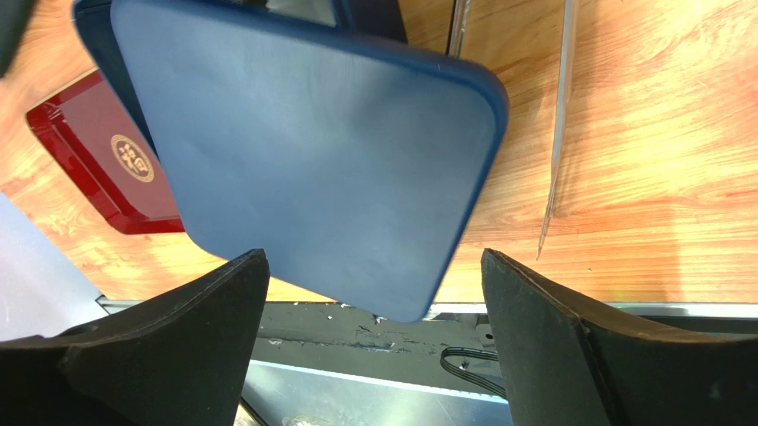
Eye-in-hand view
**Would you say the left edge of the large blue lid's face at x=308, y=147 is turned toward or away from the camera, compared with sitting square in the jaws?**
Away from the camera.

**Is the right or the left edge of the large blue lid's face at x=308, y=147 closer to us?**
The right edge.

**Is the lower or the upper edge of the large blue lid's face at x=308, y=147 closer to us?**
The upper edge.

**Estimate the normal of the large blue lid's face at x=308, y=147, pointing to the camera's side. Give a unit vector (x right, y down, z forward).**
(-0.34, 0.62, -0.71)

